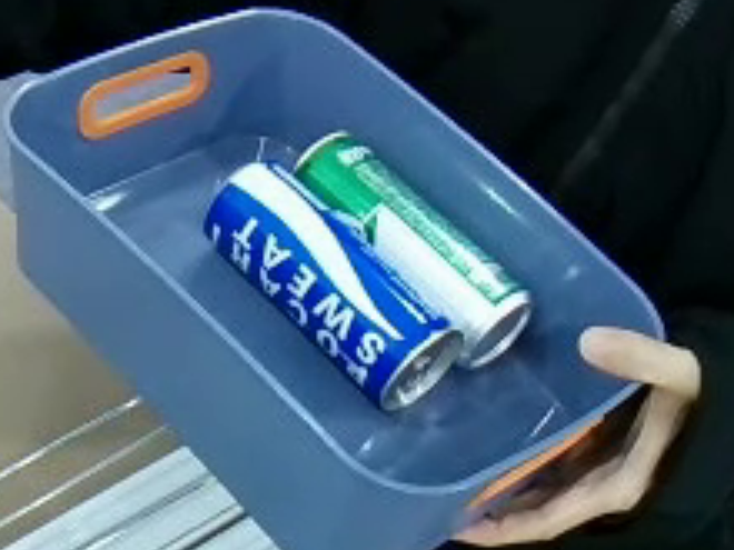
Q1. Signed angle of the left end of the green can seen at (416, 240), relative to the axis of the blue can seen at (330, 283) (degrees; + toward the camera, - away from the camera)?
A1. 0

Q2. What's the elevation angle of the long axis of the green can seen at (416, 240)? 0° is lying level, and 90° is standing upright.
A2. 2°.

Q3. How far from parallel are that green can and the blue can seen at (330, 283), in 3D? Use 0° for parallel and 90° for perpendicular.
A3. 1°.

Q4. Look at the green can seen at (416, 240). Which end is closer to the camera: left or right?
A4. The right end.

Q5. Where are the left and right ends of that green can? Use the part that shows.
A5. (308, 148) and (520, 336)

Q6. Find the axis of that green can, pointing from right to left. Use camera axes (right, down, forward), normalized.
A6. x=-0.68, y=-0.63, z=0.38

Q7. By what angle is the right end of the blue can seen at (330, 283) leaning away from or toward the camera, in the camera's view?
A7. Toward the camera by 23°.

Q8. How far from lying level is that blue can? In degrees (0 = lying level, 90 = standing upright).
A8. 2°.

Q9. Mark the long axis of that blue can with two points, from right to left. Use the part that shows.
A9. (435, 384) and (222, 184)

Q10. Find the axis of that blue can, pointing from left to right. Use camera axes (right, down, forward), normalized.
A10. x=0.68, y=0.64, z=-0.37

